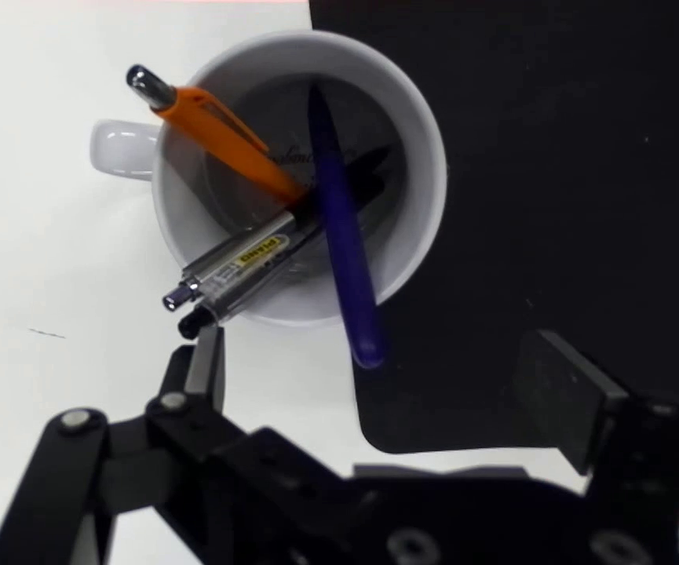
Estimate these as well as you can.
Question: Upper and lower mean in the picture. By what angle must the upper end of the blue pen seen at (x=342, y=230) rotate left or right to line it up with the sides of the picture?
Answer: turn it 12 degrees right

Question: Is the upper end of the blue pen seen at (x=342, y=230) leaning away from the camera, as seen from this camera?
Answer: yep

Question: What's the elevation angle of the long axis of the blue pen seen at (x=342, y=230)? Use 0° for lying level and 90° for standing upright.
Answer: 50 degrees

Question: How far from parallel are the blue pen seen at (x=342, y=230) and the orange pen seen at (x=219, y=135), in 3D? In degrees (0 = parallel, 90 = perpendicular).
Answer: 74 degrees

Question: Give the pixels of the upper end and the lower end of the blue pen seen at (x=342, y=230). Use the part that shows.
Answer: (x=311, y=86) and (x=371, y=368)

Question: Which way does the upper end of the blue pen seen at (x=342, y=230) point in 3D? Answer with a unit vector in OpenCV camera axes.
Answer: [-0.15, -0.79, 0.60]

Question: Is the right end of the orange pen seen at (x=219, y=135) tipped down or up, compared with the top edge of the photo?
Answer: down

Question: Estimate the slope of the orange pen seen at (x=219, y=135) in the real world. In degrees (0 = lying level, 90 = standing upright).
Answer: 53 degrees

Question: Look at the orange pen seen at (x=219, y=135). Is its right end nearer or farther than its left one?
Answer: farther

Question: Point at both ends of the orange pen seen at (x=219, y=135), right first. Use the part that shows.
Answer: (x=301, y=197) and (x=131, y=67)

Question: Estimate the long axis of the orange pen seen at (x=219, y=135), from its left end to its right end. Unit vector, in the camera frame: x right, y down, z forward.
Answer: [0.41, 0.23, 0.88]

